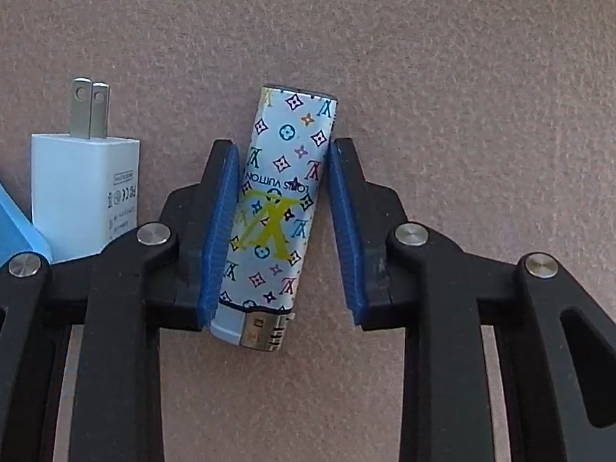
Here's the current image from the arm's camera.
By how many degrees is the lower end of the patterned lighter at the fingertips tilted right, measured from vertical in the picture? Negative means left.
-12
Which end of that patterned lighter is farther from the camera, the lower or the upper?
lower
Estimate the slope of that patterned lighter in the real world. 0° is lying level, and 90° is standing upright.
1 deg
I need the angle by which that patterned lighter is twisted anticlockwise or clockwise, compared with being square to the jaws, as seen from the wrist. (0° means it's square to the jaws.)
12 deg clockwise
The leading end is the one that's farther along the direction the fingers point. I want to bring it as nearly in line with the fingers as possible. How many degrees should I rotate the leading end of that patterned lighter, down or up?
turn it 63 deg down
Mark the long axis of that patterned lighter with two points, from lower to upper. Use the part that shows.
(247, 347) and (300, 90)
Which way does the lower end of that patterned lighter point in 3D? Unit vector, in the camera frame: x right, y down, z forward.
x=-0.19, y=0.96, z=0.21
